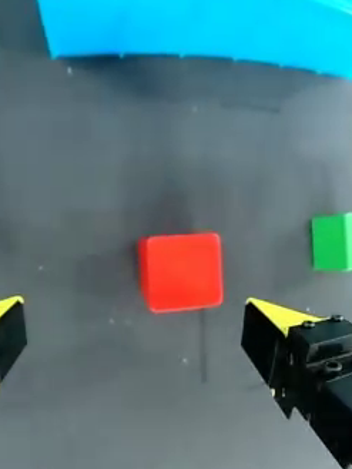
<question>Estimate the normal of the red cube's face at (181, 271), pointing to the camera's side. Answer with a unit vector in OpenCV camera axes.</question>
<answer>[0.24, -0.01, -0.97]</answer>
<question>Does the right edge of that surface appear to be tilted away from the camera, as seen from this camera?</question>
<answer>yes</answer>
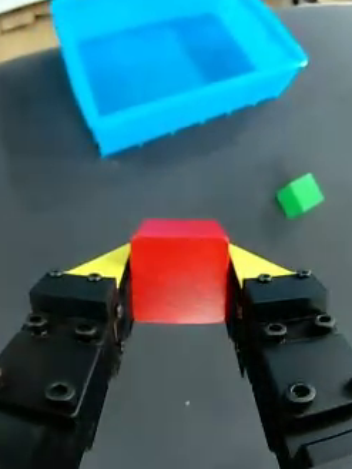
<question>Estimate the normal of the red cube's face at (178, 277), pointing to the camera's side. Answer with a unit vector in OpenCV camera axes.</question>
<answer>[-0.03, 0.17, -0.98]</answer>
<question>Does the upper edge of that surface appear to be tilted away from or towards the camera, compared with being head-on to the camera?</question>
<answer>towards</answer>
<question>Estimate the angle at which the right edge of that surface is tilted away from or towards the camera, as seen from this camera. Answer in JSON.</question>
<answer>{"direction": "towards", "degrees": 1}</answer>
